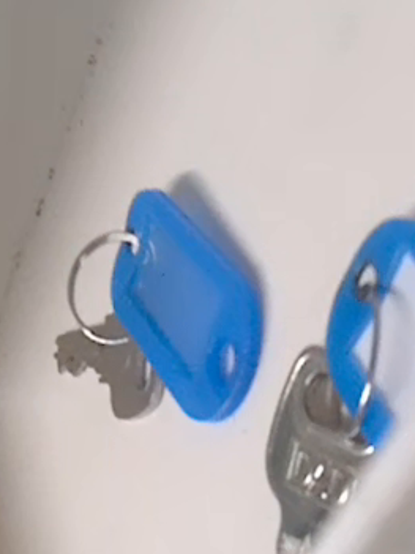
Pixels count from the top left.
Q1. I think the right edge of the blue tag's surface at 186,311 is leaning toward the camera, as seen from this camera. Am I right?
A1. Yes.

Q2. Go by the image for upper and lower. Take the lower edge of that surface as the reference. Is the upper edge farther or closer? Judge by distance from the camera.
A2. Farther.

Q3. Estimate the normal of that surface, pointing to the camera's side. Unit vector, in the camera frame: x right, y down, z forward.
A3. x=-0.83, y=-0.16, z=-0.54

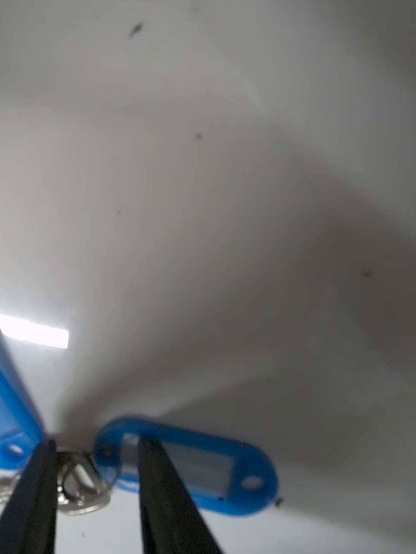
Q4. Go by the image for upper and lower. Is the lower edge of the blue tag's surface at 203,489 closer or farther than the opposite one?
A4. Farther.

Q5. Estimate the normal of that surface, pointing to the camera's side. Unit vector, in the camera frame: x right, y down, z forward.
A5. x=0.14, y=0.25, z=-0.96

